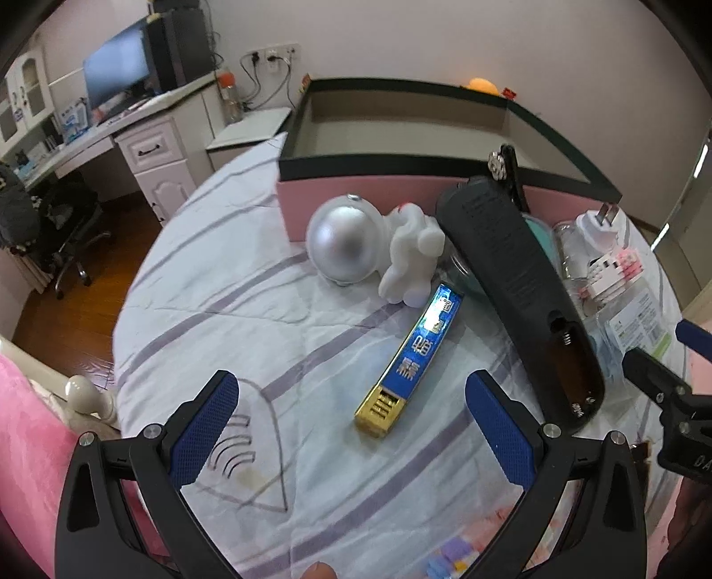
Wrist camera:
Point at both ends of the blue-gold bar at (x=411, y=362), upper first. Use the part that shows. (x=453, y=288) and (x=364, y=432)
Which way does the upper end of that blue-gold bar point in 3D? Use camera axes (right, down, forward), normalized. (0.56, -0.68, 0.47)
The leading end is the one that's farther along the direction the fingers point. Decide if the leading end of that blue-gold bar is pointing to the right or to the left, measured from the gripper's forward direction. Right.
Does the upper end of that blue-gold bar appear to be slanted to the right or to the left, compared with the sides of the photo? Right.
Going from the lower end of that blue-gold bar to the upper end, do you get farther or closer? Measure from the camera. Farther.
